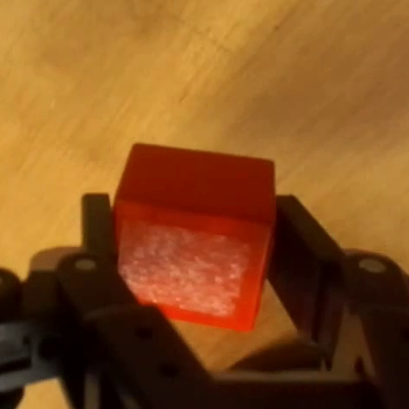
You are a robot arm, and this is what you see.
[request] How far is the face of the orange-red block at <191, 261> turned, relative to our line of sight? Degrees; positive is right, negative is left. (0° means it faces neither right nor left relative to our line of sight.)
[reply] -6
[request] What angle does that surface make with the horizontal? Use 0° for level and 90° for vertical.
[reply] 4°
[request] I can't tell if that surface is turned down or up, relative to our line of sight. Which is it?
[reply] down
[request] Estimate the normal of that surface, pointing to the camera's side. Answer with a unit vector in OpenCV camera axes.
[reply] (-0.06, 0.55, -0.84)
